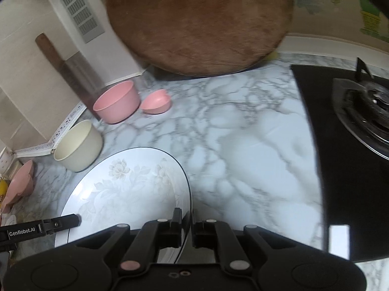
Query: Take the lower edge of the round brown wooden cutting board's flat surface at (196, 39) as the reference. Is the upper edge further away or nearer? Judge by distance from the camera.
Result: Nearer.
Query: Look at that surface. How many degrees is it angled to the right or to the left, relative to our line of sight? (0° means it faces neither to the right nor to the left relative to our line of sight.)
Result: Left by 6 deg.
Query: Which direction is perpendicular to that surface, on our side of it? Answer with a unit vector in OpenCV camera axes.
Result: x=-0.11, y=0.78, z=-0.62
